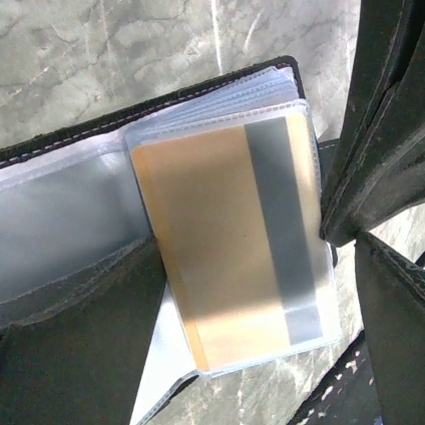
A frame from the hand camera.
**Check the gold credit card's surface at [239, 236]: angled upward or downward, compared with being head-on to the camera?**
Downward

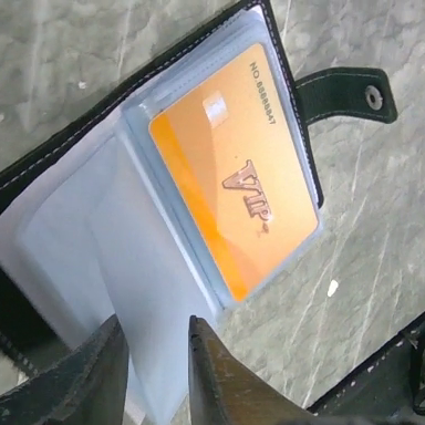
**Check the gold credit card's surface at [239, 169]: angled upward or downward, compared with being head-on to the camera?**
Downward

